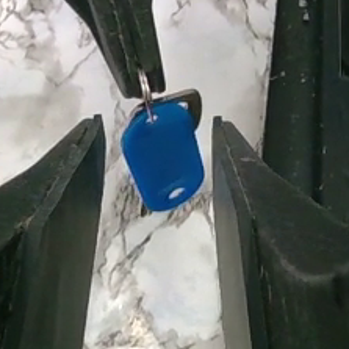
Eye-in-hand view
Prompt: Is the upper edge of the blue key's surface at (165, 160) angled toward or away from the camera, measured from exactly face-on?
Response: Toward the camera

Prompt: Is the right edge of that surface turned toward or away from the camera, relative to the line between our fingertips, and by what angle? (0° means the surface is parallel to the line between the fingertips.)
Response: Away from the camera by 11°

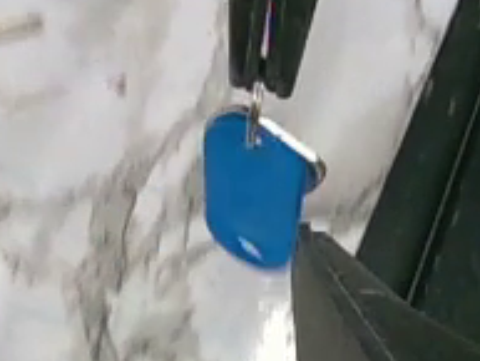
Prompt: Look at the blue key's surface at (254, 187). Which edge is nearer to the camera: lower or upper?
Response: The upper edge

